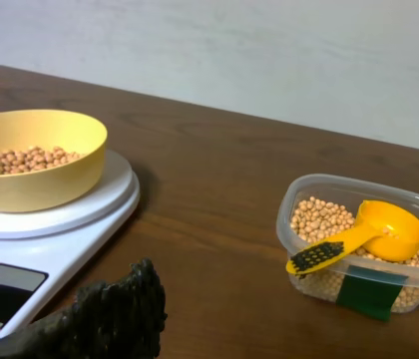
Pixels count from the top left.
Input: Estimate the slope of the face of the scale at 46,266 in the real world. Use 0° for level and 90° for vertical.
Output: 5°
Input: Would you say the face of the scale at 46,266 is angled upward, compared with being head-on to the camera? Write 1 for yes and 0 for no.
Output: 1
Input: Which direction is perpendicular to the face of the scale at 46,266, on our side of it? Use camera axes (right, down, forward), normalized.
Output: (0.01, -0.79, -0.62)
